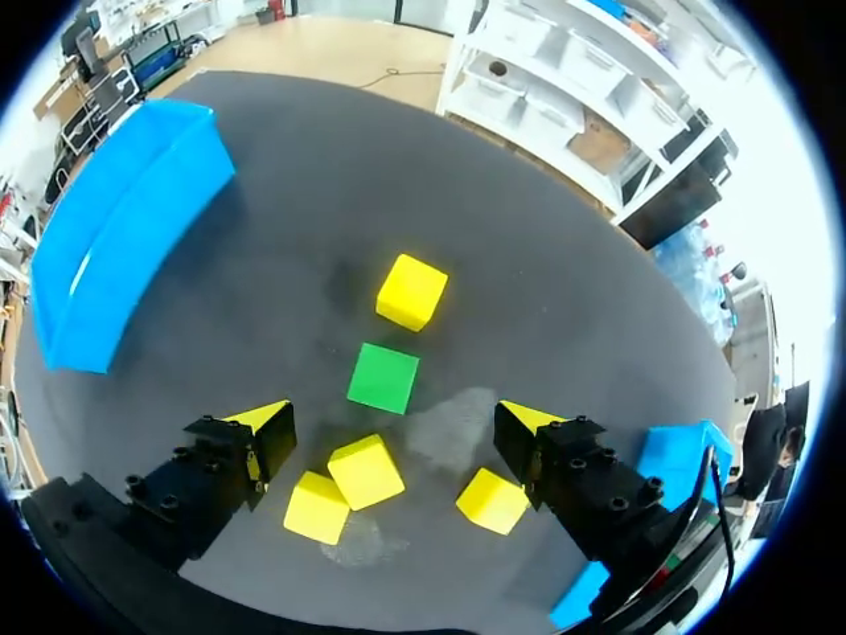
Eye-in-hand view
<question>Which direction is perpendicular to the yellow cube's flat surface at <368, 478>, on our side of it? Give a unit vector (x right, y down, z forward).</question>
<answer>(0.19, -0.24, -0.95)</answer>
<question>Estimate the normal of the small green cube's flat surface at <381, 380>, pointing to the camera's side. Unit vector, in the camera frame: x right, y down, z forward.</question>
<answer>(0.19, -0.25, -0.95)</answer>
